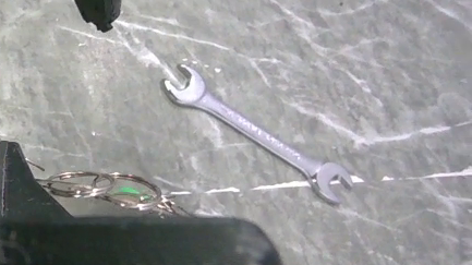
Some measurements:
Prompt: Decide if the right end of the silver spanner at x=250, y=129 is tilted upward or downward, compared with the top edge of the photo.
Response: down

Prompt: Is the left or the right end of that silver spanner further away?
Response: right

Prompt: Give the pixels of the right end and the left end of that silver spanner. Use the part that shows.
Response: x=348, y=192 and x=167, y=76

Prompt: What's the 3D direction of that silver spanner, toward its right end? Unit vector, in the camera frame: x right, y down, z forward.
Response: [0.78, 0.54, 0.33]

